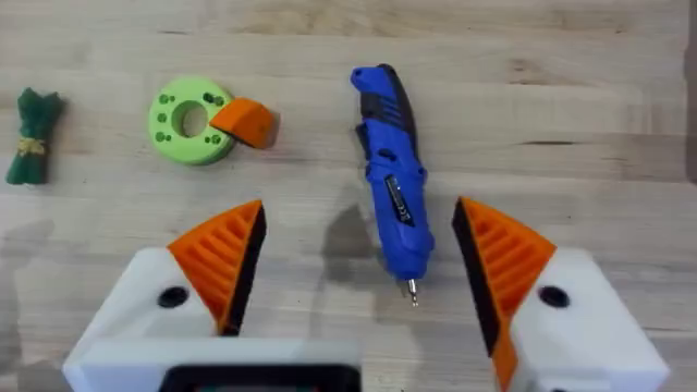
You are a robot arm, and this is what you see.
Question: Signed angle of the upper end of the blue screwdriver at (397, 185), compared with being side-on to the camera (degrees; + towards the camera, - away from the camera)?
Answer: -8

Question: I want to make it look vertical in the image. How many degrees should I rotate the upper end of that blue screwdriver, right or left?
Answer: Turn it 8 degrees right

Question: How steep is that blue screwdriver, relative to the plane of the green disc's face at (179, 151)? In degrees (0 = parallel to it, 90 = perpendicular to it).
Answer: 3 degrees

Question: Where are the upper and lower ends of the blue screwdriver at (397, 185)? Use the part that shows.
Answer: (379, 63) and (414, 306)

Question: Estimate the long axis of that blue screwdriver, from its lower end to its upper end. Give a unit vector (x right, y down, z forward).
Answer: [-0.13, -0.98, 0.12]

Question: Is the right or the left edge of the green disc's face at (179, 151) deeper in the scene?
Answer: The left edge

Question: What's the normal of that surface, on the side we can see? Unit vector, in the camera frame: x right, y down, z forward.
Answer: [-0.09, -0.06, -0.99]

